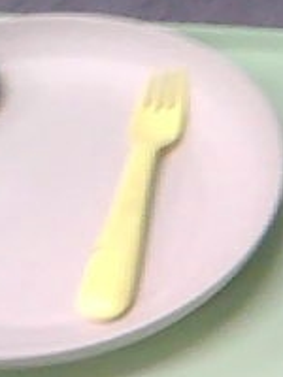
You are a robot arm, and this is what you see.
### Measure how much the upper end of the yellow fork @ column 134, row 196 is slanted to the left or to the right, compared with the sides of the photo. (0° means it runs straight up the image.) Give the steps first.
Ends: upper column 170, row 68; lower column 98, row 322
Result: 16 deg to the right.

